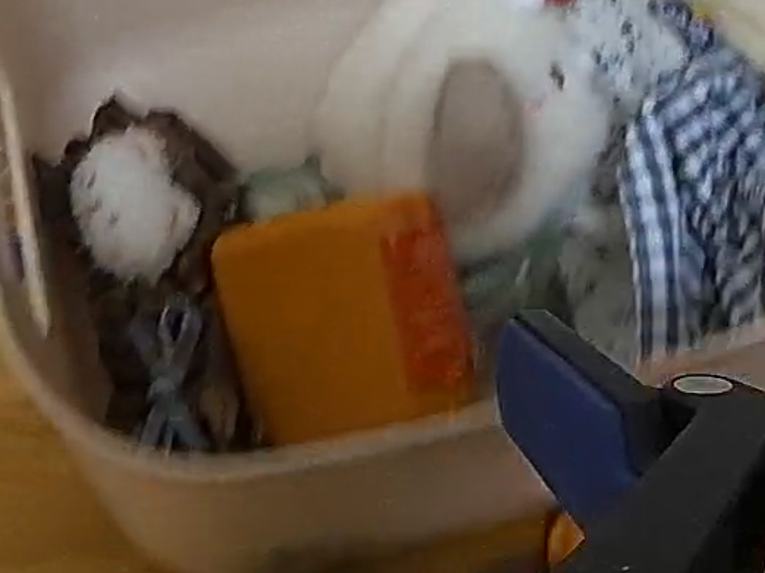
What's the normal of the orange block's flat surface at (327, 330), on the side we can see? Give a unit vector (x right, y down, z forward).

(-0.28, 0.19, -0.94)

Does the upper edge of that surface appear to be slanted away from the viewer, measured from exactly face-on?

No.

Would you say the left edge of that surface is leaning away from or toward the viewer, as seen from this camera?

Away from the viewer.

